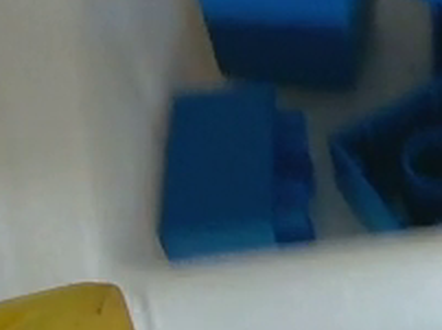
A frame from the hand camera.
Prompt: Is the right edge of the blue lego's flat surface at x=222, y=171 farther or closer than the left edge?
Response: Closer.

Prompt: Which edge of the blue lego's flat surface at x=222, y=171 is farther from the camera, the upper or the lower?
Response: The upper edge.

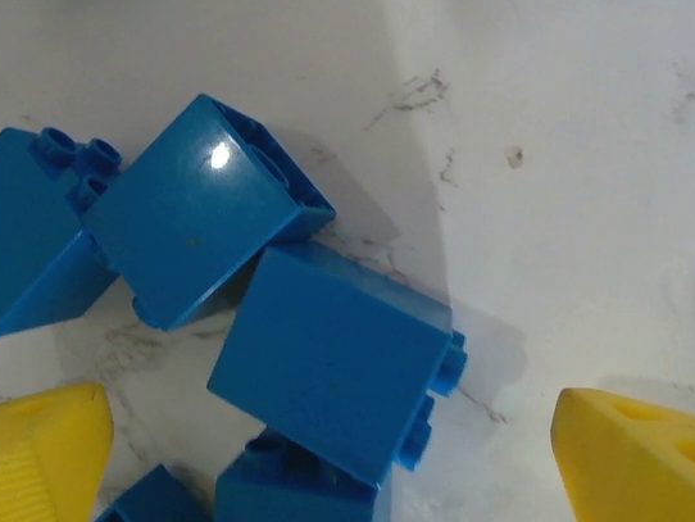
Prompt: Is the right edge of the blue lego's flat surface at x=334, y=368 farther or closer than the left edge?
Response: Closer.

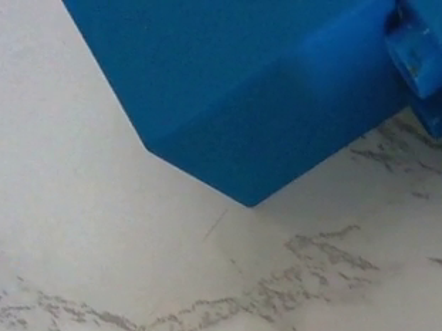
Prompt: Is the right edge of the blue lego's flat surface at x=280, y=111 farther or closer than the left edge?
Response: Farther.

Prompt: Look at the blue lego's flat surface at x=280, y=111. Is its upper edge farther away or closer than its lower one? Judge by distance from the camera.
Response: Closer.

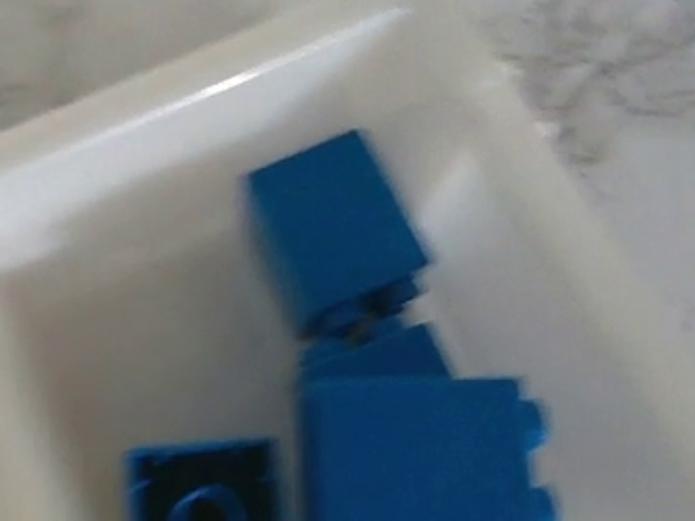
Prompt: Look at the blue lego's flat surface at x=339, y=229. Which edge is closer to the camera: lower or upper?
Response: The lower edge.

